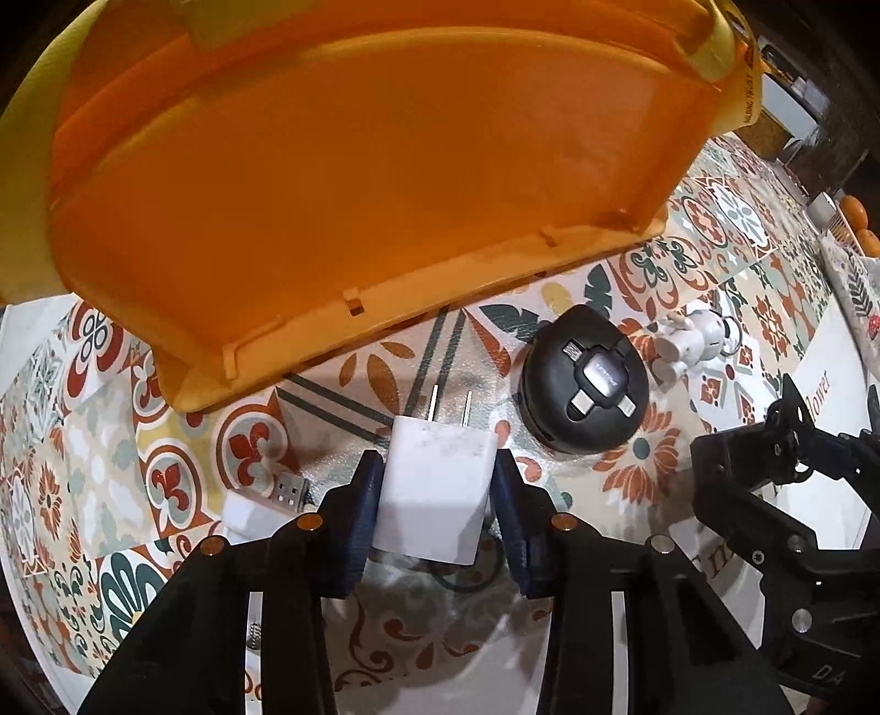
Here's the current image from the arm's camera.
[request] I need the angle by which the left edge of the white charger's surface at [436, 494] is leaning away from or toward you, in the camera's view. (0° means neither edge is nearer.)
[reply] 3° toward.
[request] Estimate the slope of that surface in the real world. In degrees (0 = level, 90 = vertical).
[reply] 4°.
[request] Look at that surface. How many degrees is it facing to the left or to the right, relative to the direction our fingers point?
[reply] 2° right.
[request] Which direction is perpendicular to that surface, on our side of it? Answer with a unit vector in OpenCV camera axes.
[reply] [0.06, -0.30, -0.95]
